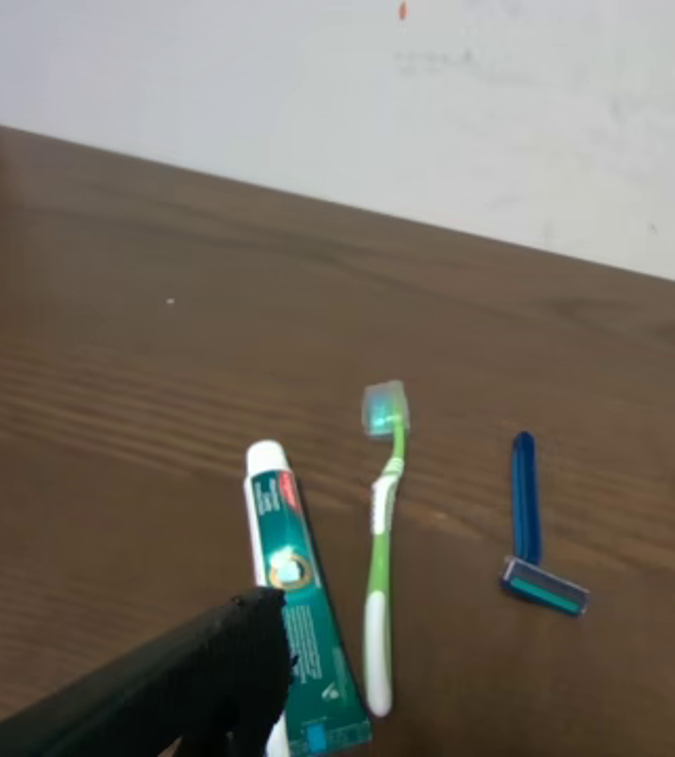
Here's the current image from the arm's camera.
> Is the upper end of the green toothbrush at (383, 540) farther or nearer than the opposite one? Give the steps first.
Ends: upper (393, 381); lower (372, 717)
Axis, lower to upper (right, down, forward): x=0.10, y=-0.57, z=0.82
Result: Farther
